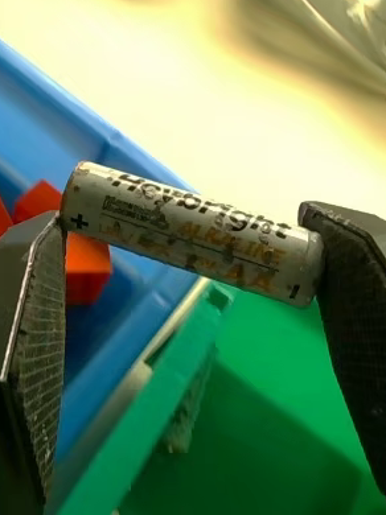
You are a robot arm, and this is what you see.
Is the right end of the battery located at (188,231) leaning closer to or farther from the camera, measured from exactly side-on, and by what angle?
6° closer to the camera
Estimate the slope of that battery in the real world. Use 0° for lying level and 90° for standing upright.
15°
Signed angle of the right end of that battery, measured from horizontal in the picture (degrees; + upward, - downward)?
-19
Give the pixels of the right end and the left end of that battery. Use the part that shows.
(320,277) and (65,189)
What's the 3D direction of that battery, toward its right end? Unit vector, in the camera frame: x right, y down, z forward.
x=0.94, y=0.33, z=-0.07
